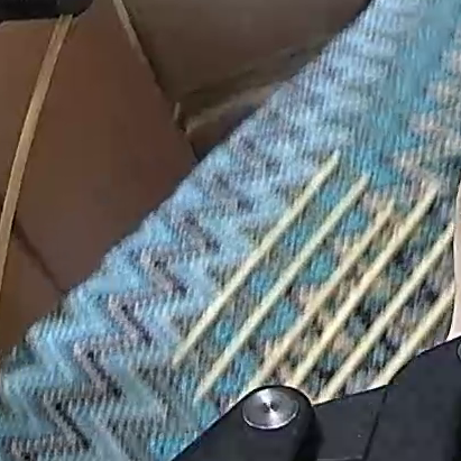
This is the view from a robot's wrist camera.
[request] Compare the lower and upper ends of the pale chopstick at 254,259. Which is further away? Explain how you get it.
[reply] Ends: upper 341,155; lower 172,363
Axis, lower to upper (right, down, forward): (0.64, -0.70, 0.33)
Result: the upper end
